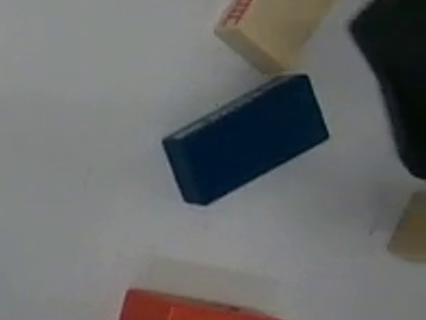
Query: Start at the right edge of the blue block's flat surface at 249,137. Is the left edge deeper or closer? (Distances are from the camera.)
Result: Closer.
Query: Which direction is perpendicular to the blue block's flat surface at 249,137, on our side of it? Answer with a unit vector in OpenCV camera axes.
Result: (0.59, 0.04, -0.81)
